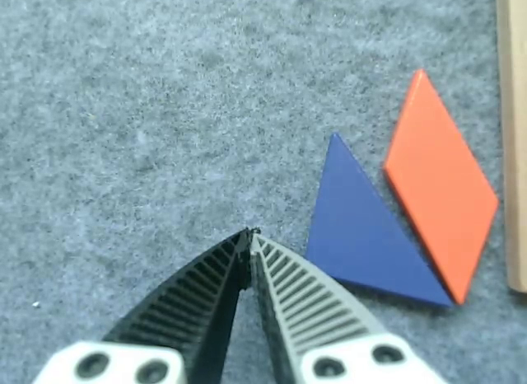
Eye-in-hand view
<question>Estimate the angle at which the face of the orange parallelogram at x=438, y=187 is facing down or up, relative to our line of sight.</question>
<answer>Up by 3°</answer>
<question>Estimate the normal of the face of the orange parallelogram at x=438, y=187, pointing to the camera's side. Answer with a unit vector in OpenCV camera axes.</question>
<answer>x=-0.15, y=-0.04, z=-0.99</answer>
